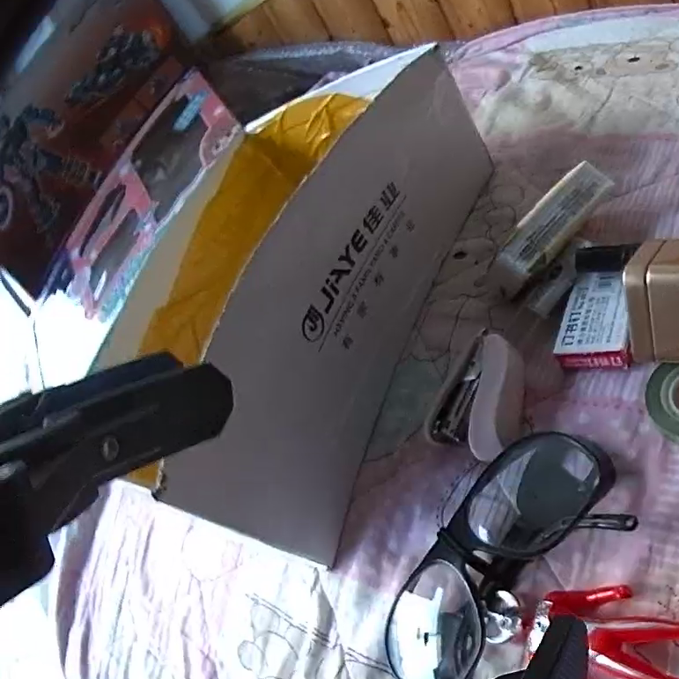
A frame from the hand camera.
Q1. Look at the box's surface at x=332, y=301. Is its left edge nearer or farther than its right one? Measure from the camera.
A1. Nearer

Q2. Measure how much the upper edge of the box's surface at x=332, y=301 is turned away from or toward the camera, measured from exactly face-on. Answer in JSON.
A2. {"direction": "away", "degrees": 4}

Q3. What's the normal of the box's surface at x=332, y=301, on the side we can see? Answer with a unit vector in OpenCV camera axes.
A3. [0.68, -0.02, -0.73]

